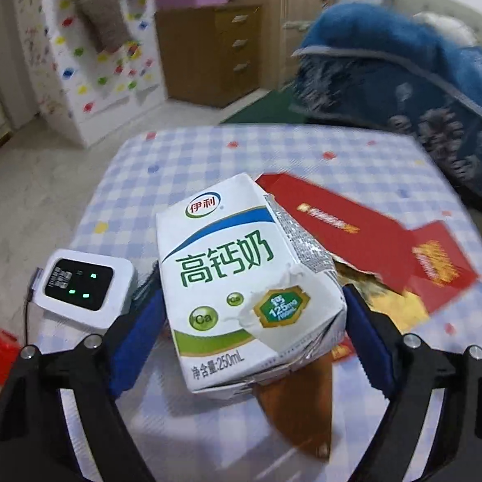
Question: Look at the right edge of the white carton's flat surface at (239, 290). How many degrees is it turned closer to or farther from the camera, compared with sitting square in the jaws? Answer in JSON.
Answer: {"direction": "closer", "degrees": 7}

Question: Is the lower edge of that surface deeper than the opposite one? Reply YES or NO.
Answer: NO

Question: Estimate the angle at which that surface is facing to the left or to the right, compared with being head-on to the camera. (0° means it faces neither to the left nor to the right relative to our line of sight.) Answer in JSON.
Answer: {"direction": "left", "degrees": 9}

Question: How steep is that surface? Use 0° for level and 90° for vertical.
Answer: 6 deg

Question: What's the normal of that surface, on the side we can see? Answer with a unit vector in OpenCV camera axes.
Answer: [-0.14, -0.60, -0.79]

